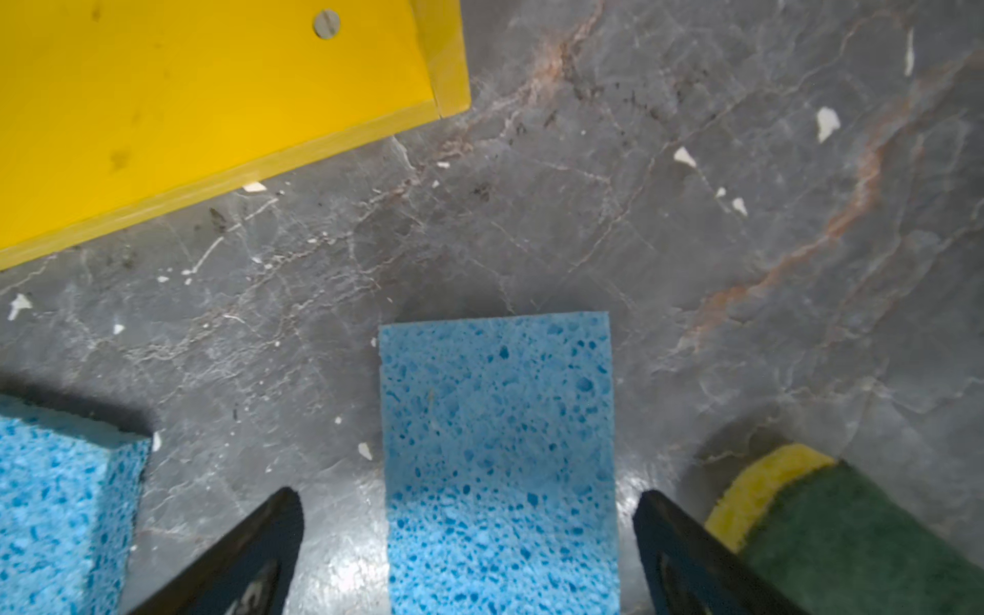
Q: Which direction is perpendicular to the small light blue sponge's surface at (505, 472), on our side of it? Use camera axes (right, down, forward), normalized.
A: [-0.02, 0.00, -1.00]
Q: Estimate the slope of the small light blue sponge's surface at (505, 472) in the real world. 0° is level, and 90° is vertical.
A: 1 degree.
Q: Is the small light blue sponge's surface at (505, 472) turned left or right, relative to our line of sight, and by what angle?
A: 0 degrees.
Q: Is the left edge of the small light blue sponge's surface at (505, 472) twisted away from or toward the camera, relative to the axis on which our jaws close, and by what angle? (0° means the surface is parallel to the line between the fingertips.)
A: Away by 6 degrees.
